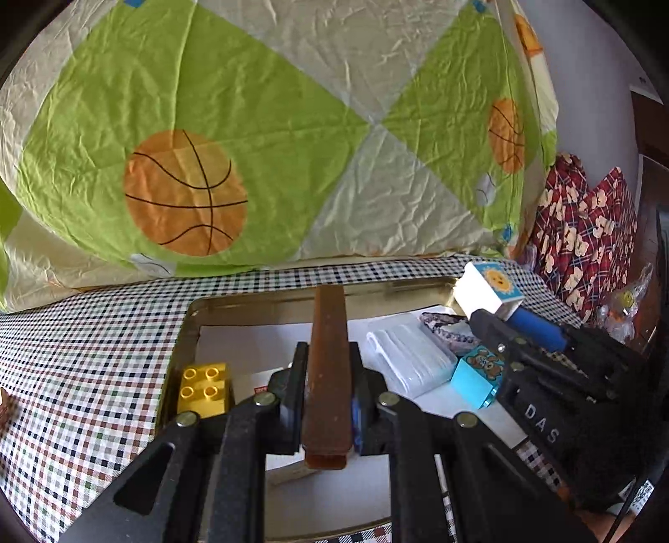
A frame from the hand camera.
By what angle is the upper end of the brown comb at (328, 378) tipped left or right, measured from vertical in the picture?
right by 1 degree
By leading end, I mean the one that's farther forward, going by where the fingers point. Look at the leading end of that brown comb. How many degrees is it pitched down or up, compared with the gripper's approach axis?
up by 17 degrees
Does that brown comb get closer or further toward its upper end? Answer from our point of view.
further
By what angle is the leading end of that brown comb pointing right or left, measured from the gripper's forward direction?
right by 1 degree
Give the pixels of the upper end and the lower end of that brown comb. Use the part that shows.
(329, 285) and (327, 469)
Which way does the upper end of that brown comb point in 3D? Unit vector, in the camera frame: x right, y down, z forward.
x=-0.01, y=-0.48, z=0.88
